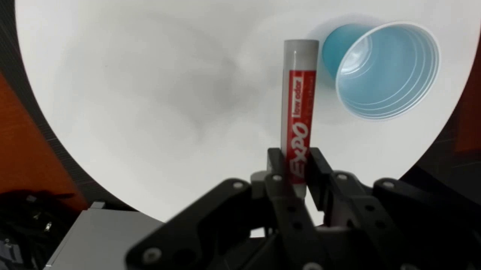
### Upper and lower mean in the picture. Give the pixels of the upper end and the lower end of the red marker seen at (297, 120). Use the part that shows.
(301, 39) and (294, 198)

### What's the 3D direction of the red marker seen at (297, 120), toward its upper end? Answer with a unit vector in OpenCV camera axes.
[-0.02, -0.95, -0.30]

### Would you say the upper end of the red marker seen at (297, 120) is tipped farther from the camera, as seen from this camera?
no

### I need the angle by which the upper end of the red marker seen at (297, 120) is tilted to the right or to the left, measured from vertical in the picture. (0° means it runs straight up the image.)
2° to the right

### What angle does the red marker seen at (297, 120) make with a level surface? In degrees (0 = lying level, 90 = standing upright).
13°

